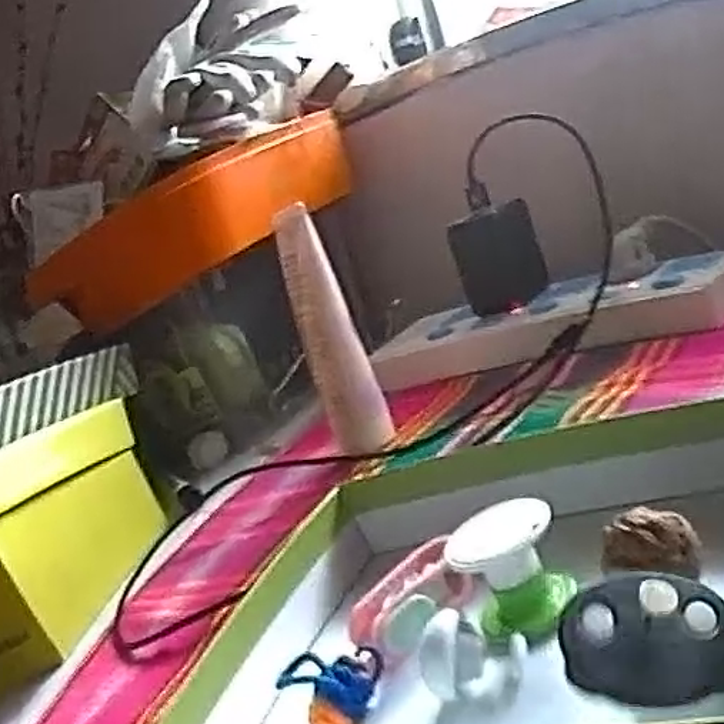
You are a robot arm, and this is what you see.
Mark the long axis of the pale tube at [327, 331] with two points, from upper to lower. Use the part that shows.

[289, 205] and [373, 457]

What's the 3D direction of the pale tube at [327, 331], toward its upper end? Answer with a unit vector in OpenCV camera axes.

x=-0.37, y=-0.91, z=-0.16

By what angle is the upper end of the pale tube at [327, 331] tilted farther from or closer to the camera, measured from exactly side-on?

closer by 7°

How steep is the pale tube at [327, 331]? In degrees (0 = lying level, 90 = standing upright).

87°

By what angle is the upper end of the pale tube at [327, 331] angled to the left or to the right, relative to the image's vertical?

left by 18°

